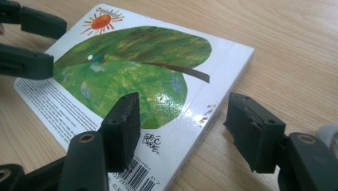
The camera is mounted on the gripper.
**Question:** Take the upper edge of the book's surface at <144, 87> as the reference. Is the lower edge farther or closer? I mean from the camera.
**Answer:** Closer

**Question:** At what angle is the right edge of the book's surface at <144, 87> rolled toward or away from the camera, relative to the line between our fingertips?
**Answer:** Toward the camera by 14 degrees

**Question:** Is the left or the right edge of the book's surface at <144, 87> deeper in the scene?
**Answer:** The left edge

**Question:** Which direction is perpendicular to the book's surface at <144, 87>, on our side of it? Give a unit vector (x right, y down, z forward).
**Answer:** (-0.23, -0.46, -0.86)

